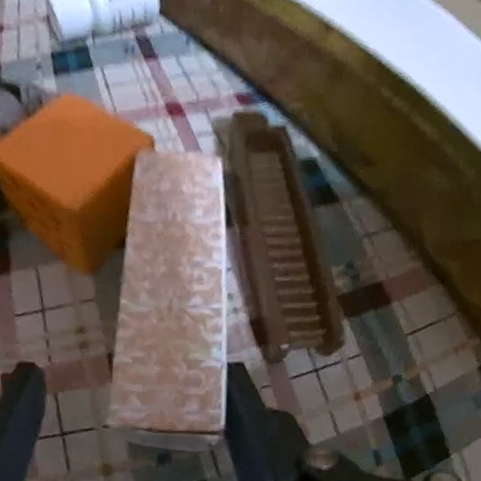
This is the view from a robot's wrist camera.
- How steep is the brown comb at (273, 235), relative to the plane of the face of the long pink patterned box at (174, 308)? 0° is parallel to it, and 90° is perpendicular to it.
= 0 degrees
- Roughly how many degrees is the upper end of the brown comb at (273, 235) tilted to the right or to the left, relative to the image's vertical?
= left by 13 degrees
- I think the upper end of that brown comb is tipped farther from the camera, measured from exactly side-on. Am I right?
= yes
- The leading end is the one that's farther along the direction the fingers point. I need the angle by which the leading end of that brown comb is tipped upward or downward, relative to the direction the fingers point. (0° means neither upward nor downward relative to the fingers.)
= up by 46 degrees
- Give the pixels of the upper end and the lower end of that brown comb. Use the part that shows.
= (239, 111) and (299, 362)
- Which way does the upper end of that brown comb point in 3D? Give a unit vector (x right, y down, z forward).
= (-0.16, -0.86, 0.49)
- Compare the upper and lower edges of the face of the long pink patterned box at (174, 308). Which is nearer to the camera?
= lower
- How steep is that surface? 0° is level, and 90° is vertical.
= 2 degrees
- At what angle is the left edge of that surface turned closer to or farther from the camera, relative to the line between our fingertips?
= farther by 5 degrees
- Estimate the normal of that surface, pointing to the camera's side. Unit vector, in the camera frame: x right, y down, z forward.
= (0.15, -0.51, -0.85)
